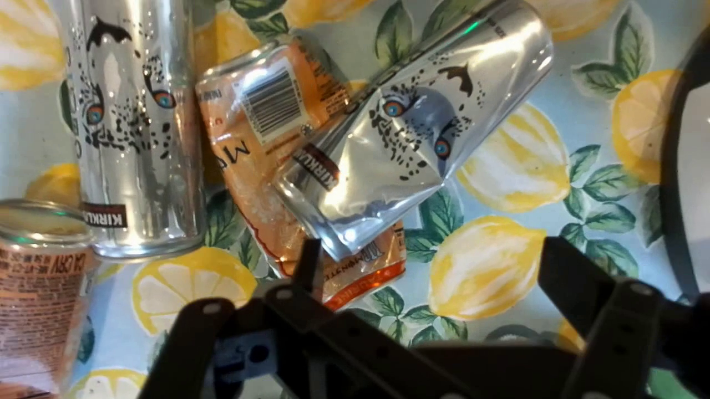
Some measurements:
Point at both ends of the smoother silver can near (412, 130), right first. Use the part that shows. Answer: (539, 16) and (304, 227)
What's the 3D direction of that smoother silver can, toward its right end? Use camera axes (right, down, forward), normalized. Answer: x=0.74, y=-0.67, z=0.05
